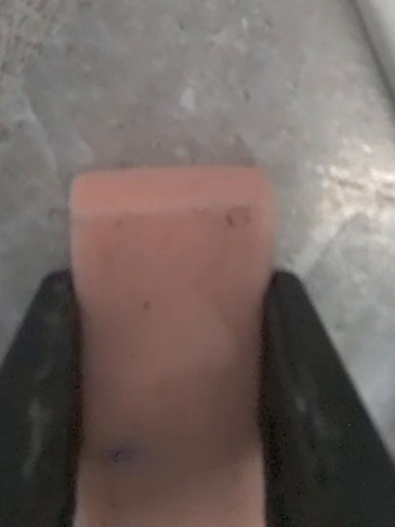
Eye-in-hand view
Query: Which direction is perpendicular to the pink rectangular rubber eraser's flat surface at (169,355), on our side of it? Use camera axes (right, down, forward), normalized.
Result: (0.06, 0.45, -0.89)
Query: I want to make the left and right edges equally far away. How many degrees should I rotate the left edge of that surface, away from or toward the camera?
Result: Turn it 2 deg away from the camera
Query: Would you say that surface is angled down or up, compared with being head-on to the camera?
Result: Down
